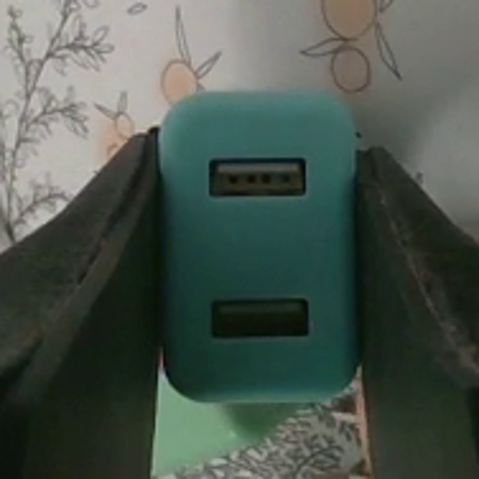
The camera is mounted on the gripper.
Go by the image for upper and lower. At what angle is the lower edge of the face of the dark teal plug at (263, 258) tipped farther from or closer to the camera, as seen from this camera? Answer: 7° farther
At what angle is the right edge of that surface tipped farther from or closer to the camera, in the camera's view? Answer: 0°
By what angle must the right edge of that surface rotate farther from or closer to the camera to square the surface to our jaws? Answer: Turn it 1° closer to the camera
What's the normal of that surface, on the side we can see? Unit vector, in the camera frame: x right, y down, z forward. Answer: [-0.02, 0.10, -0.99]
